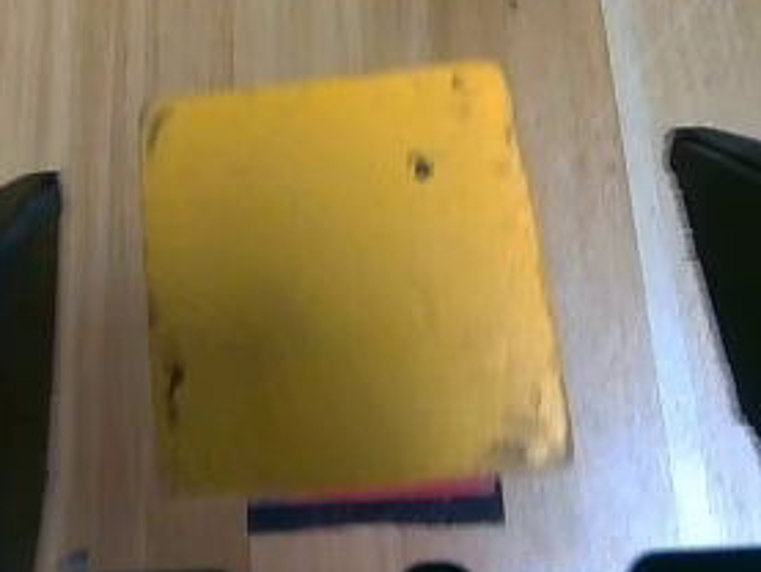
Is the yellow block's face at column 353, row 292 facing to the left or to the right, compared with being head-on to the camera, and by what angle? left by 2°
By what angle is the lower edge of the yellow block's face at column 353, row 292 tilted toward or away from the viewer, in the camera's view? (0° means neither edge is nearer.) toward by 11°
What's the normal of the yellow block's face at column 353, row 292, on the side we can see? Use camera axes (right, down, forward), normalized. (0.00, -0.20, -0.98)
